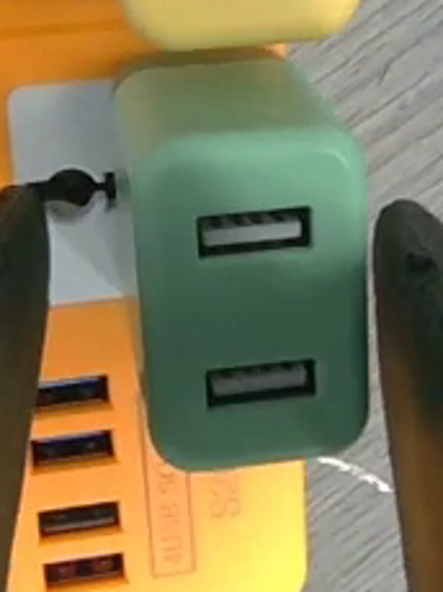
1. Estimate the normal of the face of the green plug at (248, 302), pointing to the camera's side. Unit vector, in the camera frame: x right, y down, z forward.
[0.13, 0.39, -0.91]
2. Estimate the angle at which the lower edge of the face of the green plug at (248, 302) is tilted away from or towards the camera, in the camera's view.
away from the camera by 24 deg
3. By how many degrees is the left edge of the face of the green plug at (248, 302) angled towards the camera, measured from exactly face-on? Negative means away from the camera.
10
